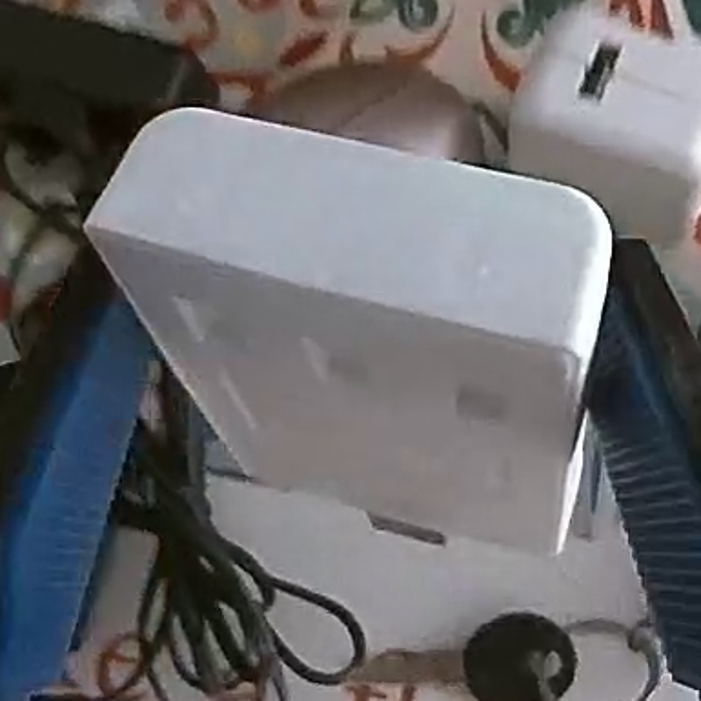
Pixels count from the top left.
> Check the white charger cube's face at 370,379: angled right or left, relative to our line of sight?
Left
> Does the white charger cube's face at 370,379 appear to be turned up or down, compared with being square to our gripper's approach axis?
Down
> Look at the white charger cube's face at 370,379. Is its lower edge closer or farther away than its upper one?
Farther away
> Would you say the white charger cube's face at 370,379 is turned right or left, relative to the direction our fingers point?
Left
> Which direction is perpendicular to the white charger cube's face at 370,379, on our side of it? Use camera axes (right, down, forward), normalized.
x=-0.28, y=0.87, z=-0.41
